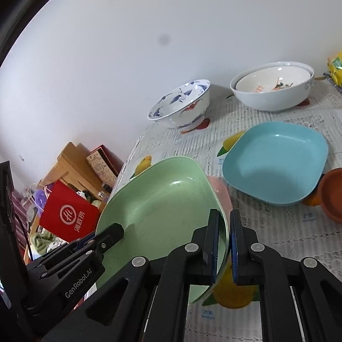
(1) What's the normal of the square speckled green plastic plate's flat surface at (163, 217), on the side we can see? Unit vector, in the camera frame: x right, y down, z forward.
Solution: [-0.59, -0.46, -0.67]
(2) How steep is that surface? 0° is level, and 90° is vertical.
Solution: 10°.
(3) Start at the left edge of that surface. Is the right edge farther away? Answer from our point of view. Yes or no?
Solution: No.
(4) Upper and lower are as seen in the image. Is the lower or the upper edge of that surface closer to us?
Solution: Lower.
